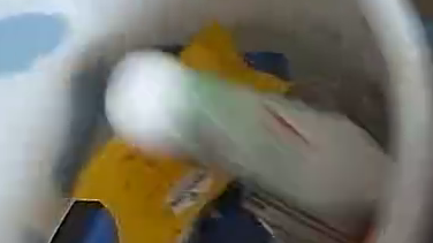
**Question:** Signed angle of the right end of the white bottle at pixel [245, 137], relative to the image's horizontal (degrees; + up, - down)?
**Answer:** -21

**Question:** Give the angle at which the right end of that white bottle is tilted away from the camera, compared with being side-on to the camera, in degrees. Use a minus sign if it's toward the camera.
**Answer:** -8

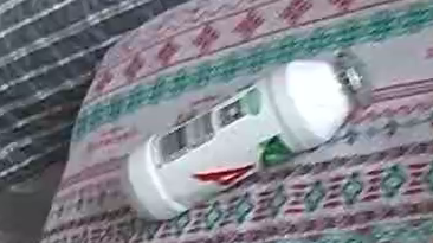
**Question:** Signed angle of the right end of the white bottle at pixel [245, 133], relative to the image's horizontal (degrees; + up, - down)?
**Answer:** 27

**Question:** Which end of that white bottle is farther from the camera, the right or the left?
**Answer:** the left end

